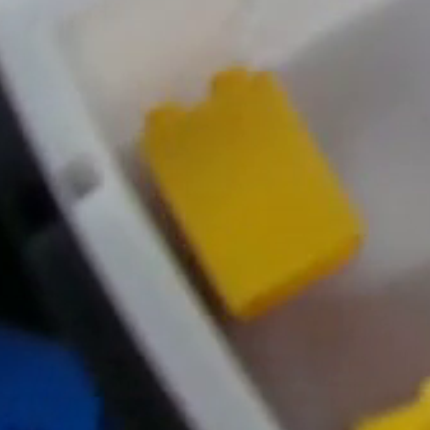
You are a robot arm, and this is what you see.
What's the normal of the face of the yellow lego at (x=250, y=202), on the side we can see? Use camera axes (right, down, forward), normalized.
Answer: [-0.13, -0.19, -0.97]
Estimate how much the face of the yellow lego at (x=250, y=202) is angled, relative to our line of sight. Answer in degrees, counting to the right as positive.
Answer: -6
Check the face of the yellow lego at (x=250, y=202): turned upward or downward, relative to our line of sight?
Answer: Up.
